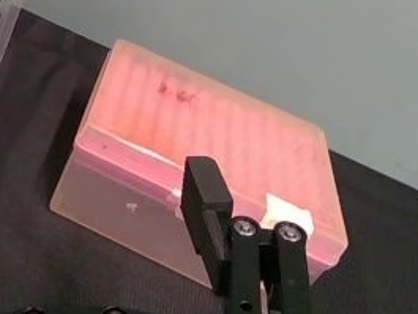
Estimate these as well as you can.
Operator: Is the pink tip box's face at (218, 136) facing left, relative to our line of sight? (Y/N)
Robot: N
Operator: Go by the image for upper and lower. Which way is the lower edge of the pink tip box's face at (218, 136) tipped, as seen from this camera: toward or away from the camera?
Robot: Toward.
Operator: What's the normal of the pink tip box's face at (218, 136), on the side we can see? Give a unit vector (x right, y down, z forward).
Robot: [0.45, -0.68, -0.58]
